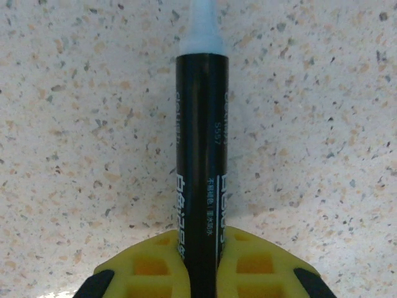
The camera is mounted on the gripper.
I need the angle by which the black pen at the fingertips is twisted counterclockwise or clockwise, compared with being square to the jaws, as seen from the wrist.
clockwise by 2°
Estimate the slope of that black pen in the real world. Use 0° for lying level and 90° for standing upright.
3°
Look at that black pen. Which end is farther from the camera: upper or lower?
lower
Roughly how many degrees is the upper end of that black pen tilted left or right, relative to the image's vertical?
right by 1°
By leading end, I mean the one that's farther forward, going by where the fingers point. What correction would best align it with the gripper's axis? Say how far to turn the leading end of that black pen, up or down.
turn it down by 71°
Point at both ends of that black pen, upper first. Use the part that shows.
(204, 0) and (200, 297)
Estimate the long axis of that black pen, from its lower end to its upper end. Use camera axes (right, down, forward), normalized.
(0.01, -0.99, -0.11)
